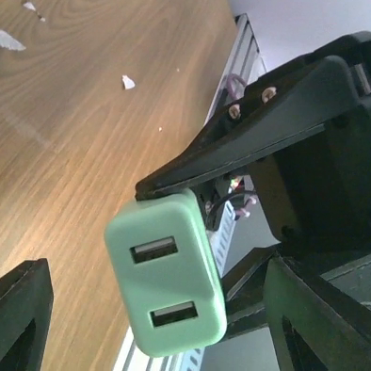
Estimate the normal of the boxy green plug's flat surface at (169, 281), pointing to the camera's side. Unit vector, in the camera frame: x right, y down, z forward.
(0.03, 0.10, -1.00)

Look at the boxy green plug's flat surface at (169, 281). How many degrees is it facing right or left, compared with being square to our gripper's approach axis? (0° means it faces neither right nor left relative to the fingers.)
3 degrees left.

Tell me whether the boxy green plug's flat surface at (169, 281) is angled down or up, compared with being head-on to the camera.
Down.

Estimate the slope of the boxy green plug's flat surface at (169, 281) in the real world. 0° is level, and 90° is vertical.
61 degrees.

